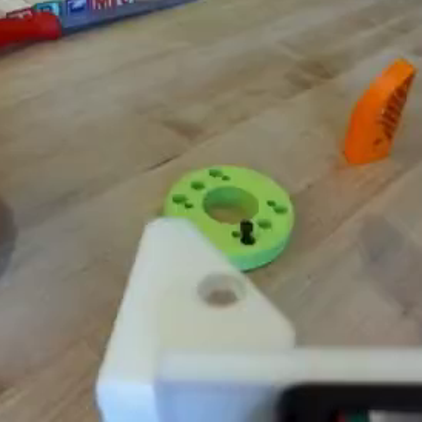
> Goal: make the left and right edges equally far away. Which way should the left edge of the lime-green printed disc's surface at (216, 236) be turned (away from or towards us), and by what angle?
Turn it away from us by 6°
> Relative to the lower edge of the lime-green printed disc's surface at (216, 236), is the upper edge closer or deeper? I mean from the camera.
Deeper
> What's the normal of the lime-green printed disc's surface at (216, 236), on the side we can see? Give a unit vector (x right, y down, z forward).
(0.08, -0.72, -0.69)
